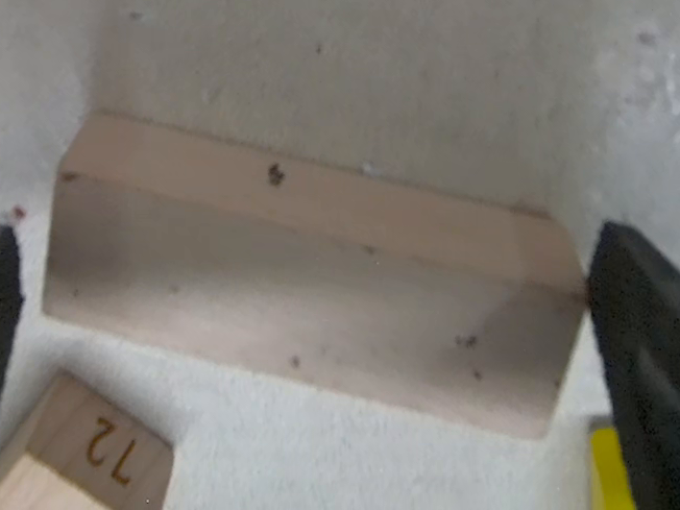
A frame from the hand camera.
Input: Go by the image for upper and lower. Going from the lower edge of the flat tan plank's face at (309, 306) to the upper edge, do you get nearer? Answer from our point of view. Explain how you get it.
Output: Normal (right, down, forward): [-0.04, 0.61, -0.79]
Result: Yes.
